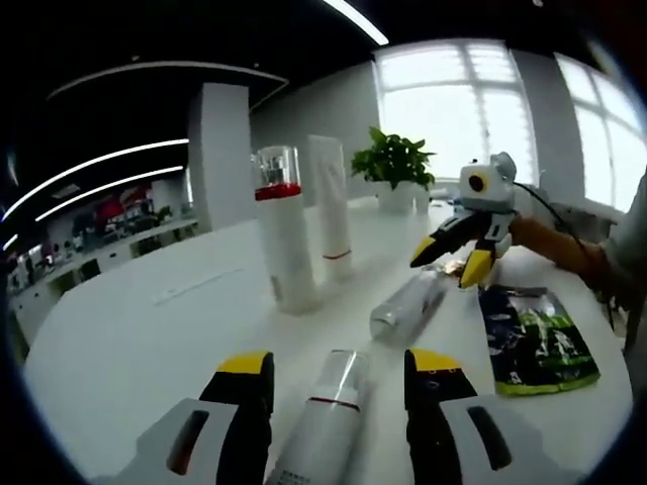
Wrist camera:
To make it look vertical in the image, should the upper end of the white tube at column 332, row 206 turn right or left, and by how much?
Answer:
Turn it right by 7°.
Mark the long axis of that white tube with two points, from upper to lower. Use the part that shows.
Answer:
column 323, row 133 and column 341, row 279
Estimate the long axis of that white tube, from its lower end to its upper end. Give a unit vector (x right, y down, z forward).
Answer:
(-0.13, -0.96, -0.23)
